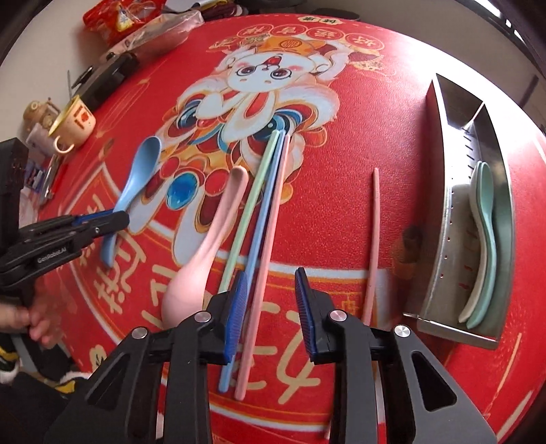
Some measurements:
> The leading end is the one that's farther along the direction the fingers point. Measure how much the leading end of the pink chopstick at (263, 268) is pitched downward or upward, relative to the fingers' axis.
up by 60 degrees
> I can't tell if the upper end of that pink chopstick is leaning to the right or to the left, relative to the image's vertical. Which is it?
right
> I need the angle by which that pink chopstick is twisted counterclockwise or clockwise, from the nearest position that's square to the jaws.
CW by 12 degrees
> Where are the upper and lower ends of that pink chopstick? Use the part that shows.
(288, 135) and (239, 400)
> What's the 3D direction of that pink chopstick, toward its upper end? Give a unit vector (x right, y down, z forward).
x=0.17, y=-0.94, z=0.28
